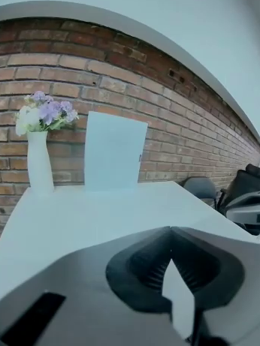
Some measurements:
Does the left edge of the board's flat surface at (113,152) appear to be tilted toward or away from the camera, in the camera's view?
Toward

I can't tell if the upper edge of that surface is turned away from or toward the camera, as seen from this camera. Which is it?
Toward

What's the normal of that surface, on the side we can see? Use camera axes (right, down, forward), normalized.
[0.30, 0.39, -0.87]

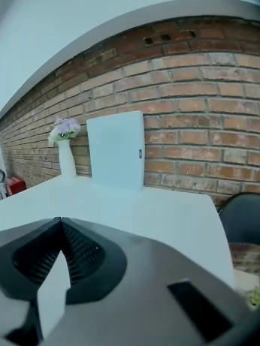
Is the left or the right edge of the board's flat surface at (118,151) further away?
Left

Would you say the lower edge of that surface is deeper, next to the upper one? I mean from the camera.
Yes

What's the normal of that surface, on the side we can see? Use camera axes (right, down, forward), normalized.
[-0.25, 0.33, -0.91]

